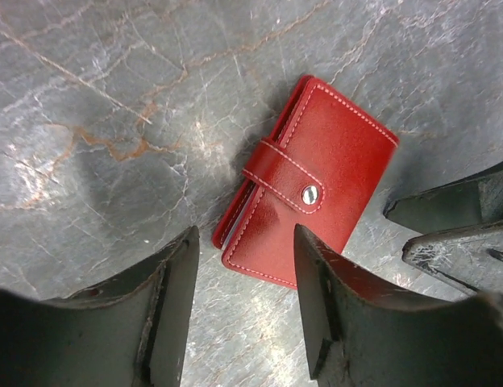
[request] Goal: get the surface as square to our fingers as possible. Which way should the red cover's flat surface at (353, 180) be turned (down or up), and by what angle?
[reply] turn it 35 degrees down
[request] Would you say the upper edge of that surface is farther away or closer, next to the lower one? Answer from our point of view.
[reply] closer
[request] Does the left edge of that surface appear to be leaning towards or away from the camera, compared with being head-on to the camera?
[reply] towards
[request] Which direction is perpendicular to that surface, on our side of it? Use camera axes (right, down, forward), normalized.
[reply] x=0.36, y=0.24, z=-0.90
